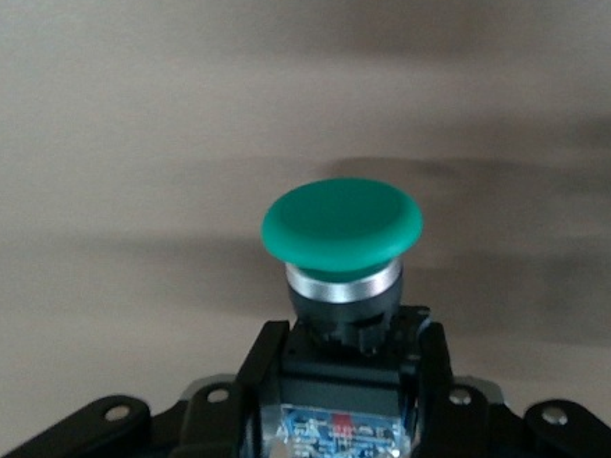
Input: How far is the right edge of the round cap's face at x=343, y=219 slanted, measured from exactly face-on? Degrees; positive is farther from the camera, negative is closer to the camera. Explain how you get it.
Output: Normal (right, down, forward): x=-0.08, y=-0.81, z=-0.59
Result: -4
